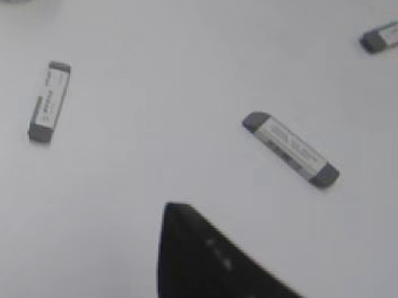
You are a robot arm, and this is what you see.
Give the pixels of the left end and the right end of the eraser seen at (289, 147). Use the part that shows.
(249, 113) and (332, 183)
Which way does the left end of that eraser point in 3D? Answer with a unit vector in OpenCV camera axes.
x=-0.72, y=-0.69, z=0.12
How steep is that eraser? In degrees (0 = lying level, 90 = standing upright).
0°
